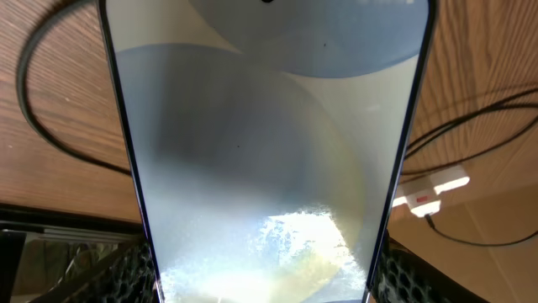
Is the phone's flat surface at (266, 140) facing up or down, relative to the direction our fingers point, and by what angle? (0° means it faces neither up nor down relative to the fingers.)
up by 3°

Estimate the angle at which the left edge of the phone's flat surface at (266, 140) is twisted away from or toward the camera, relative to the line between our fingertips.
away by 1°

